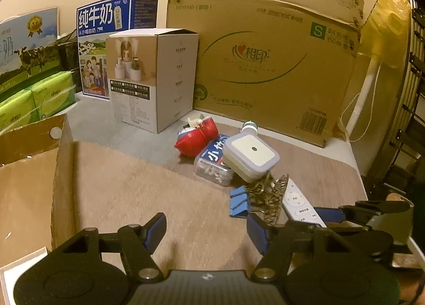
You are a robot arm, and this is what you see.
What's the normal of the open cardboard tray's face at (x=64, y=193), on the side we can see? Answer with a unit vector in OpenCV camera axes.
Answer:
(0.85, -0.20, 0.48)
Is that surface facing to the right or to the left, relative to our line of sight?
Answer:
To the right
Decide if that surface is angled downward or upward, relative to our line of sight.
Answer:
Upward
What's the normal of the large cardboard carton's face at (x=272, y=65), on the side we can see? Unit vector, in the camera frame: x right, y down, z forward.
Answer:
(-0.34, 0.53, -0.78)
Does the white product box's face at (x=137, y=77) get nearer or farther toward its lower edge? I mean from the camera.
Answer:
Farther
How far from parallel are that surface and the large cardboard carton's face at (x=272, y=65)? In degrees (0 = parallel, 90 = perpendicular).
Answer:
4 deg
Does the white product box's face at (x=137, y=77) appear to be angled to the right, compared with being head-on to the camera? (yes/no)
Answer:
No
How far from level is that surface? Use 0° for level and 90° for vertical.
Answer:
89 deg
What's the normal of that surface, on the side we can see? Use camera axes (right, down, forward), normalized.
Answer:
(-0.41, 0.50, -0.76)
